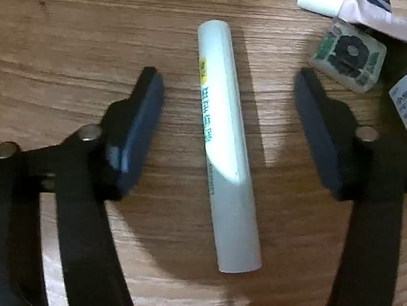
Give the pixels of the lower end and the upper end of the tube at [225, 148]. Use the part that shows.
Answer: [241, 273] and [211, 20]
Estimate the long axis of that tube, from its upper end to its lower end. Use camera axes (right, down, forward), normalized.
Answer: [0.08, 0.98, -0.19]
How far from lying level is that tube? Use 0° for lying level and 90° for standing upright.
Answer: 0 deg.
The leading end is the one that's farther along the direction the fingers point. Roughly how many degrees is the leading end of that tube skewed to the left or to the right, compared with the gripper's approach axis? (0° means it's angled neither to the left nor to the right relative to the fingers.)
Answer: 8 deg to the left.
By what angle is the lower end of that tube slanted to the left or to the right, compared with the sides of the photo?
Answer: 7 deg to the right.
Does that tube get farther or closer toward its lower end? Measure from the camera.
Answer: Closer.
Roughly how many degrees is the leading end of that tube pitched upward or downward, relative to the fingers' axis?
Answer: 35 deg upward.
